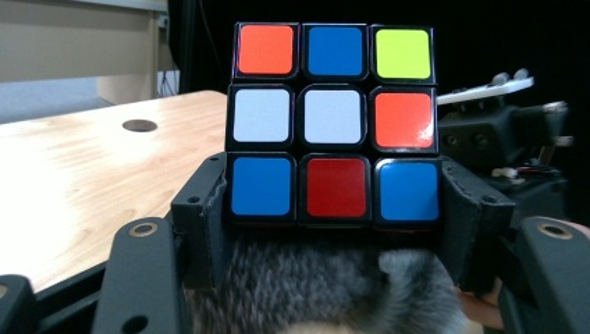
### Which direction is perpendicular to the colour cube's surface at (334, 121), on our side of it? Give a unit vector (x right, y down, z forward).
(-0.03, -0.13, -0.99)

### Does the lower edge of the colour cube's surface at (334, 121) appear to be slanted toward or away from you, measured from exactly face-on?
toward

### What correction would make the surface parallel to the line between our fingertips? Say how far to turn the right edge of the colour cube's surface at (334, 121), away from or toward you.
turn it 2° away from me

